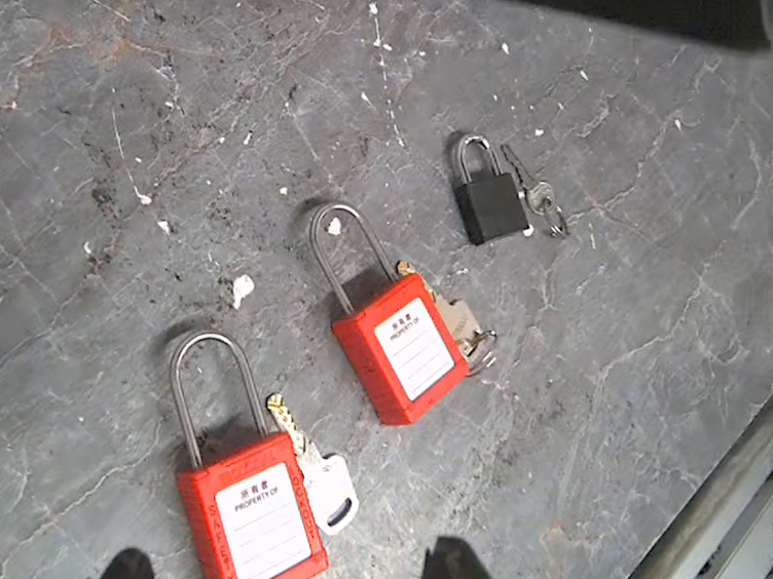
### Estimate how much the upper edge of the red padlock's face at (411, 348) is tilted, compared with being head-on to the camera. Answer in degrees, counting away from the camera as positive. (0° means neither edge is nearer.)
9

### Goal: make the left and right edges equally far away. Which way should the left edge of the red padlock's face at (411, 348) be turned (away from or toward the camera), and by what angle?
Turn it 35 degrees away from the camera.

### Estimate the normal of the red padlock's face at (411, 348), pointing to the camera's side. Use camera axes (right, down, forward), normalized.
x=0.54, y=-0.19, z=-0.82

